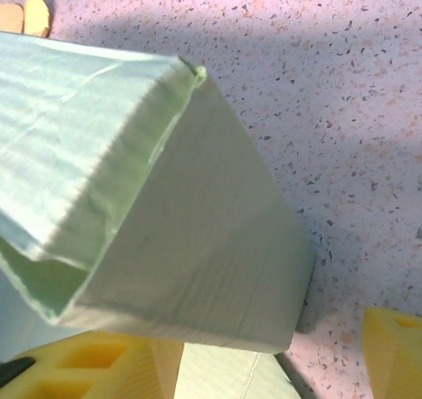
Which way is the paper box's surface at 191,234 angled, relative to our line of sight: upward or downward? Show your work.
Normal (right, down, forward): [0.78, 0.16, -0.60]
Result: downward
